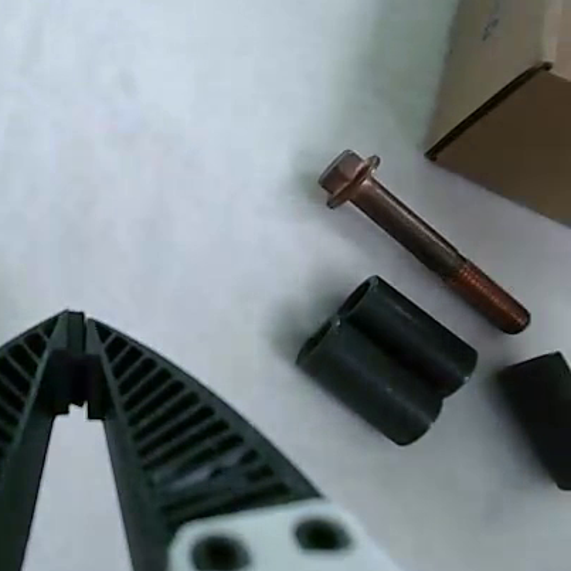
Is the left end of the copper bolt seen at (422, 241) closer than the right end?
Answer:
Yes
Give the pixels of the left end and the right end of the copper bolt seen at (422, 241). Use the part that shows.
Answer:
(331, 162) and (523, 329)
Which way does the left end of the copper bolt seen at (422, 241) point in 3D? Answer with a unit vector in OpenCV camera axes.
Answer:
[-0.72, -0.66, -0.21]
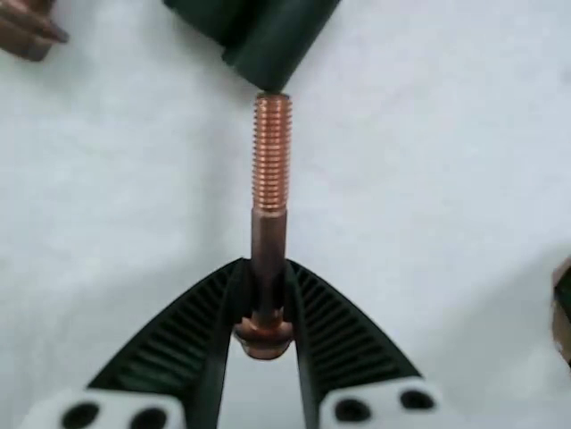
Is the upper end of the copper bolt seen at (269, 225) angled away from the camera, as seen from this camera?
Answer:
No
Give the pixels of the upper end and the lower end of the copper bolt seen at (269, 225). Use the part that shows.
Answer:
(274, 94) and (264, 358)
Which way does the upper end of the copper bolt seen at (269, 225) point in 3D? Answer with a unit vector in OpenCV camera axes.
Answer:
[0.05, -0.93, -0.37]
